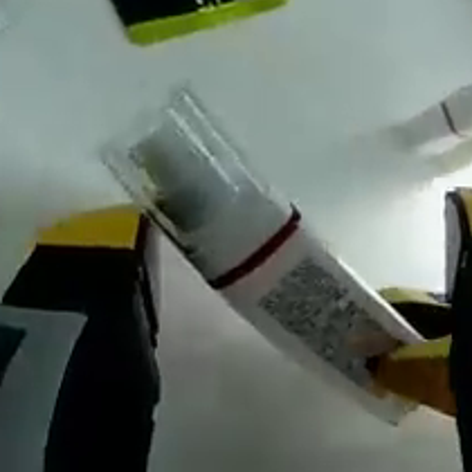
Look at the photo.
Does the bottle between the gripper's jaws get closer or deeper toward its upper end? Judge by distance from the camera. closer
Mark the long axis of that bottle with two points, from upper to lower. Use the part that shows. (143,118) and (422,400)
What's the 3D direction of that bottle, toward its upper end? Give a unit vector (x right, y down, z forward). [-0.63, -0.73, -0.28]
